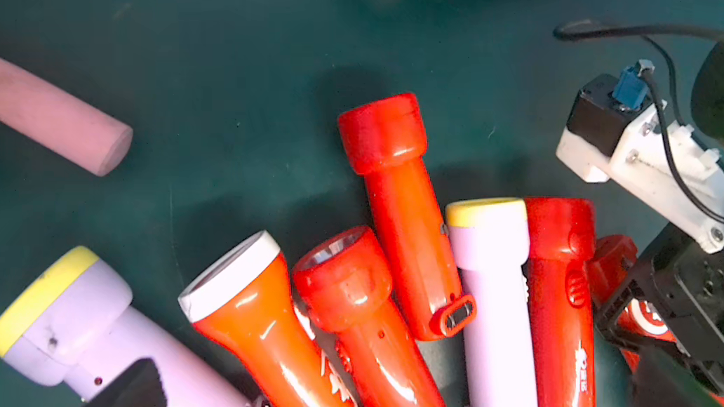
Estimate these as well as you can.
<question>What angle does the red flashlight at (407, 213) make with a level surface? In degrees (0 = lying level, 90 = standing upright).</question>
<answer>3 deg</answer>
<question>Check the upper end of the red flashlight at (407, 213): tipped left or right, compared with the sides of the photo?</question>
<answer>left</answer>
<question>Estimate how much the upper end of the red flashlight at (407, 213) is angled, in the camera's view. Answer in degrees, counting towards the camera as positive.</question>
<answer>13</answer>
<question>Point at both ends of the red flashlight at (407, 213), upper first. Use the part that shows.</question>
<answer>(373, 102) and (445, 338)</answer>
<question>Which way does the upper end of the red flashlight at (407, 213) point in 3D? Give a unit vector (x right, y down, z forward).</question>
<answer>x=-0.32, y=-0.93, z=-0.16</answer>
